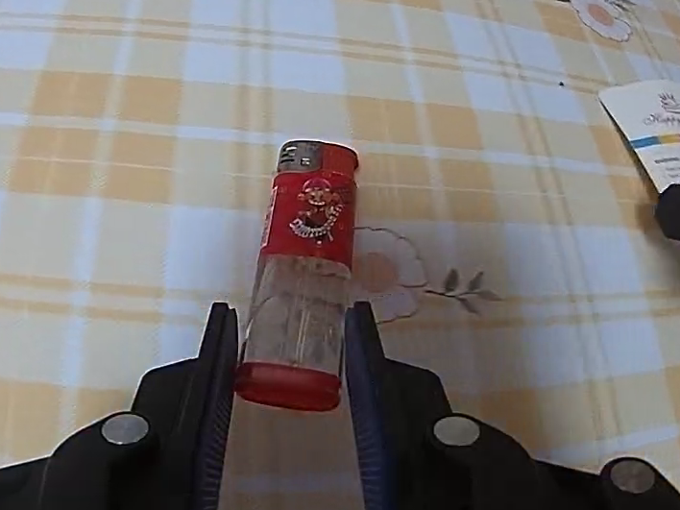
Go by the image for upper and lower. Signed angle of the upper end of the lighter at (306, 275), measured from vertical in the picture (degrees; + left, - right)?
-5
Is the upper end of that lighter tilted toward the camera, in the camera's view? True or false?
false
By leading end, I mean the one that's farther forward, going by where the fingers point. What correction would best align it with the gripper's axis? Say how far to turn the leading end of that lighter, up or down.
turn it down by 23°
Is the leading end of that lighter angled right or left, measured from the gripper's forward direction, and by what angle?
right by 6°
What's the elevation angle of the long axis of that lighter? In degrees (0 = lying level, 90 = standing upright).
15°
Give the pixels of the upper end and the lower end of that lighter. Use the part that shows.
(318, 140) and (293, 409)
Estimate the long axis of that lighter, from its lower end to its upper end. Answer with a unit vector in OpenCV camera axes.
(0.03, -0.73, 0.69)
